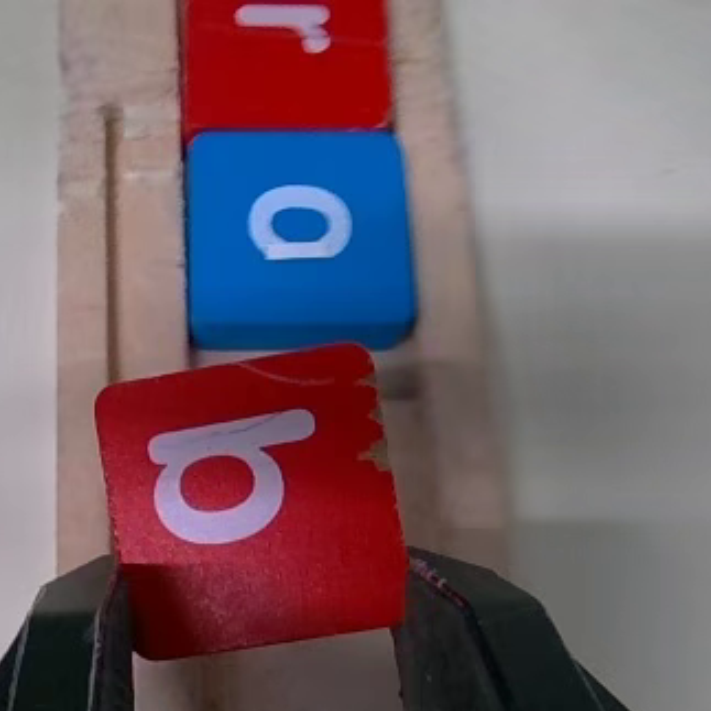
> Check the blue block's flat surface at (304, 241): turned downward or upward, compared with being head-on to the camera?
up
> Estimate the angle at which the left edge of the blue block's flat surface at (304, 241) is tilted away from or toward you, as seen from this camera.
toward by 7°
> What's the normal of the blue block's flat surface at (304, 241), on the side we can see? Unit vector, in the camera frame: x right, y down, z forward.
[0.16, -0.41, -0.90]
